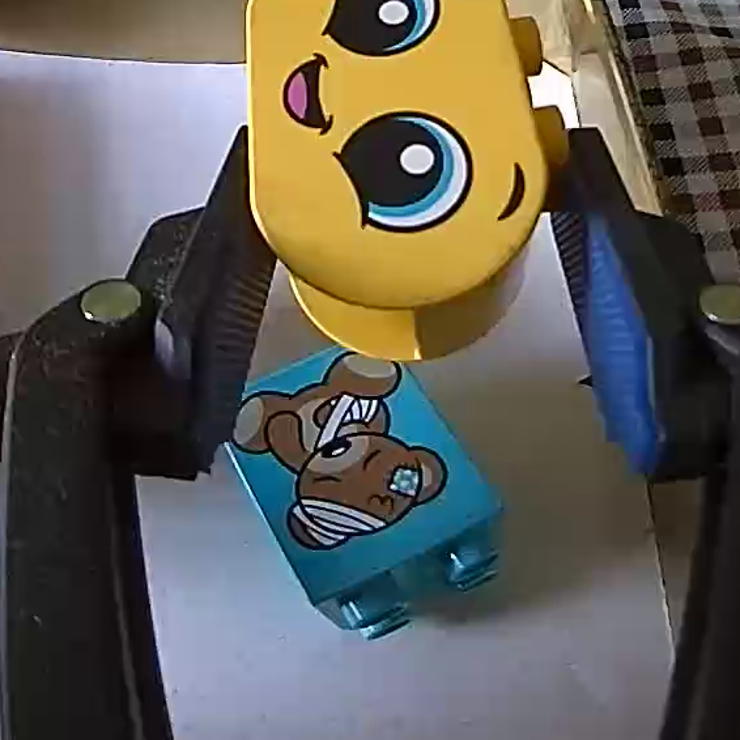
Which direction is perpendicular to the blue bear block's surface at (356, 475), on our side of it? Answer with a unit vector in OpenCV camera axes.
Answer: (-0.10, -0.43, -0.90)
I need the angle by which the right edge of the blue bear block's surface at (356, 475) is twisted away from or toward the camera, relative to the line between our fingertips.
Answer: toward the camera by 4°
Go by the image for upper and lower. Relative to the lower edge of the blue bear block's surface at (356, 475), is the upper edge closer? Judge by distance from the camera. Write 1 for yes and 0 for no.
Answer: 0
